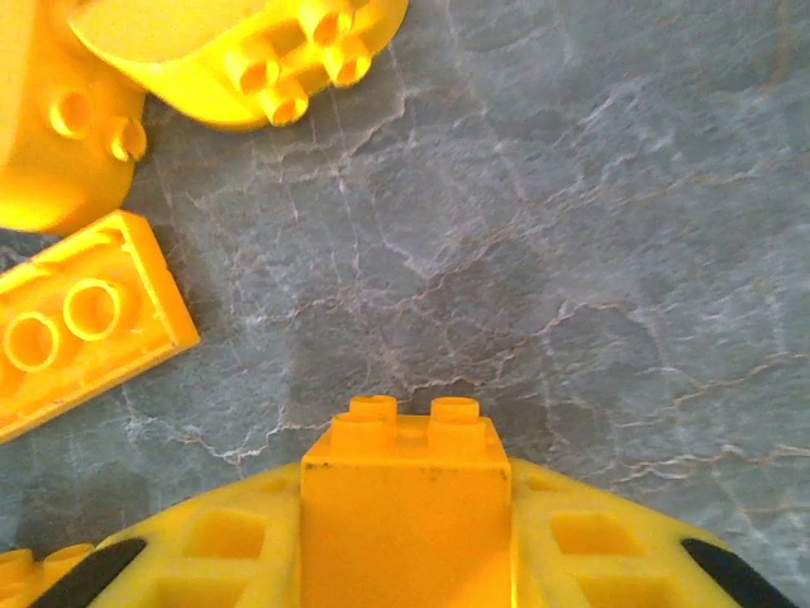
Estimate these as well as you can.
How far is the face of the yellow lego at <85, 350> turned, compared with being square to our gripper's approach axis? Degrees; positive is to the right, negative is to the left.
-7
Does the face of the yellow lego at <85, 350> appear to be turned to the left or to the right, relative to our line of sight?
To the left.
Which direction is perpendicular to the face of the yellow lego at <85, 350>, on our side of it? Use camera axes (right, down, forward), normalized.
x=-0.13, y=0.03, z=-0.99
